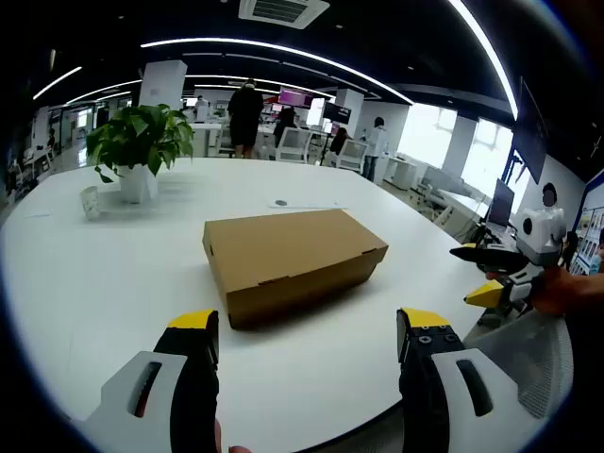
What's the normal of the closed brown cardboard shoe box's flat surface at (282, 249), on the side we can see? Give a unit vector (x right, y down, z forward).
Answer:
(0.19, -0.84, -0.50)
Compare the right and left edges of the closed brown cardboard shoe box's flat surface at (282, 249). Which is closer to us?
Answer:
Left.
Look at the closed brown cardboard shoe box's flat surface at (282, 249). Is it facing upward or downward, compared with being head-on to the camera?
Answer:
Up.
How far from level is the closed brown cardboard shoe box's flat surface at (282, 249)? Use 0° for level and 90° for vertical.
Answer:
0°.
